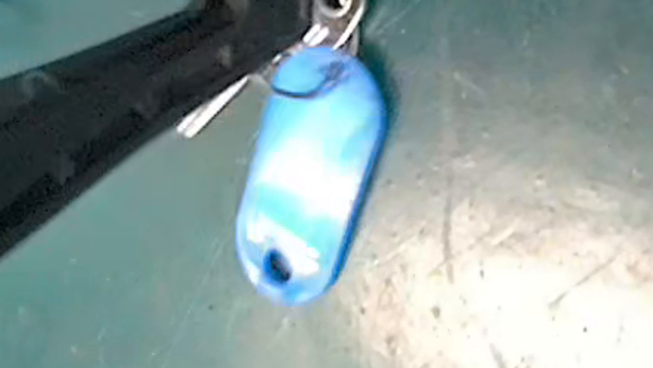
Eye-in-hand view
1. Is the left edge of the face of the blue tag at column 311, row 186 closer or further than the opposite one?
Further
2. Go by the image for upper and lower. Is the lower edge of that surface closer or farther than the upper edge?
Farther
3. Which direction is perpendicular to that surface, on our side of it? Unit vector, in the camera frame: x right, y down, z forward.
[-0.56, 0.27, -0.78]
